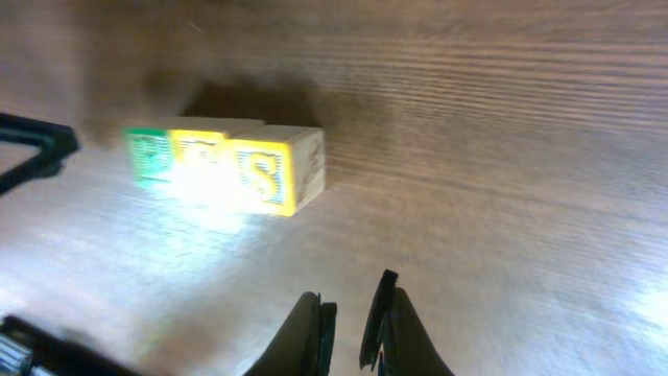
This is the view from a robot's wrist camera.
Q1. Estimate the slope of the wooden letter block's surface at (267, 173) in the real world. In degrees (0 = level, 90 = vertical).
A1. 1°

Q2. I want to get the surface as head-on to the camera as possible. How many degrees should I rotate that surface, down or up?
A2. turn it up by 21°

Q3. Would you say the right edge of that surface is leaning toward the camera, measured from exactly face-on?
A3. yes

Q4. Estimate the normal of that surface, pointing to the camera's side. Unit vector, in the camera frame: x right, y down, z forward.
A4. [-0.38, 0.33, -0.86]

